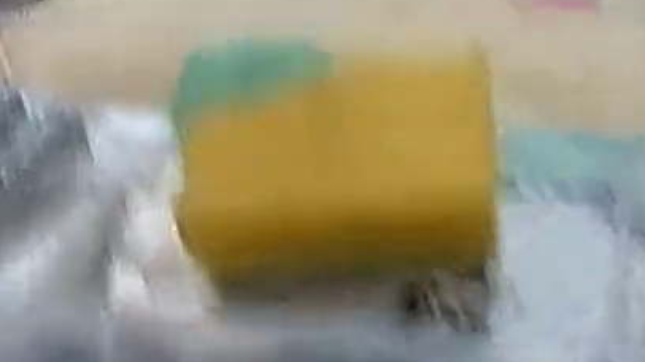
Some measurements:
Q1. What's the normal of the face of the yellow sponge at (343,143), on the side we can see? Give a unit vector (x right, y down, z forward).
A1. [-0.23, -0.55, -0.80]

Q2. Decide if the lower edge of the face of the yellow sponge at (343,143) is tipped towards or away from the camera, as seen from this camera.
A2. Towards

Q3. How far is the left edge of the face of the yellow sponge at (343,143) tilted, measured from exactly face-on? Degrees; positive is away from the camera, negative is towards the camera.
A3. 15

